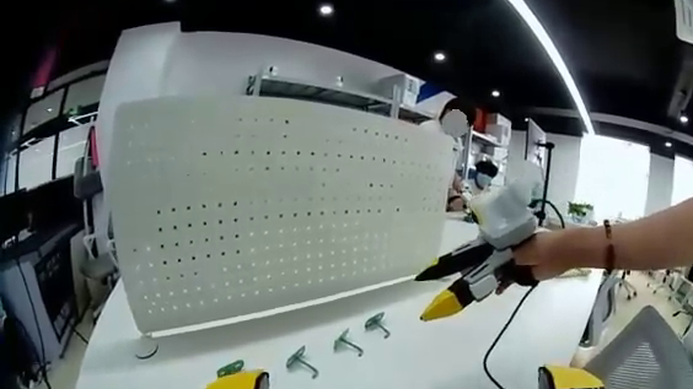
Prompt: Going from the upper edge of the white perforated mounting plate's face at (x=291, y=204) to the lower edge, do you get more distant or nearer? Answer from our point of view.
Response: more distant

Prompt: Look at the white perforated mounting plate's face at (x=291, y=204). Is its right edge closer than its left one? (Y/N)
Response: N

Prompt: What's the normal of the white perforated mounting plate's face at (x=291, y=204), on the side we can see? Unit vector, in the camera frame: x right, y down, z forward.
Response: [0.50, 0.12, -0.86]

